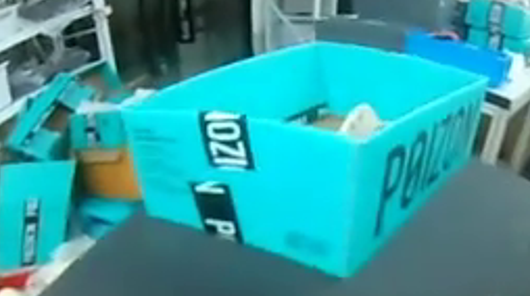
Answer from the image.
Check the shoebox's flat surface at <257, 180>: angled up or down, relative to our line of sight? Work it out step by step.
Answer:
Normal (right, down, forward): (-0.57, 0.37, -0.73)
Result: down
